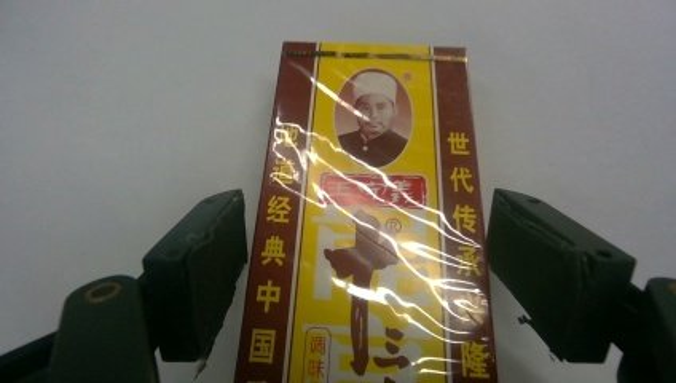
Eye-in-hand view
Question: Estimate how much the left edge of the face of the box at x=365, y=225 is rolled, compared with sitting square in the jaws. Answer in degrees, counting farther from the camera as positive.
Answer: 1

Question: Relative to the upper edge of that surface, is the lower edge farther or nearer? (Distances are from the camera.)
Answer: Nearer.

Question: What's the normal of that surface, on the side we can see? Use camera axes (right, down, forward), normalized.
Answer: (-0.01, -0.31, -0.95)

